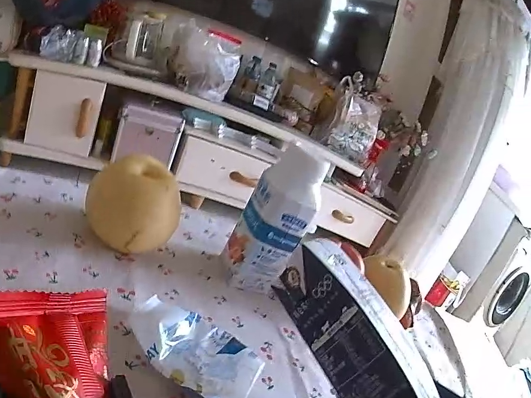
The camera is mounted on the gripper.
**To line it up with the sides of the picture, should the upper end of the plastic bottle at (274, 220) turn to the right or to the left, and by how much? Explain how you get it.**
Ends: upper (308, 149); lower (235, 289)
Result: turn it 27° left

